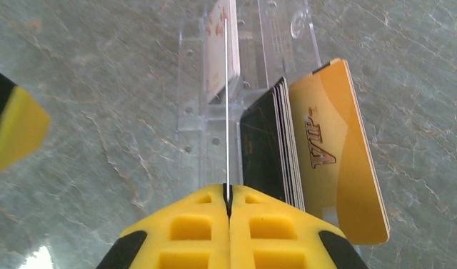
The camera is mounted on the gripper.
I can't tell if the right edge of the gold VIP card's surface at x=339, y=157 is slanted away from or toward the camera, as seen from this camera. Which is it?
Toward.
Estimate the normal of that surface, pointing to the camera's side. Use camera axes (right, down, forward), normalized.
x=-0.81, y=-0.14, z=-0.58
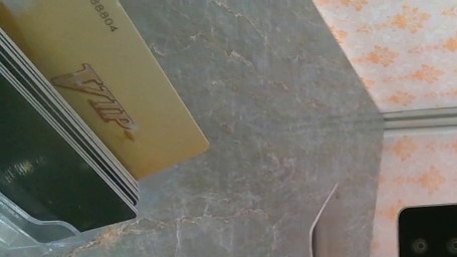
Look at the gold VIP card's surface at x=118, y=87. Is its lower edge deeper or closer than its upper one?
Deeper.
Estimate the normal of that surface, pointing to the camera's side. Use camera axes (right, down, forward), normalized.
x=0.10, y=0.44, z=-0.89
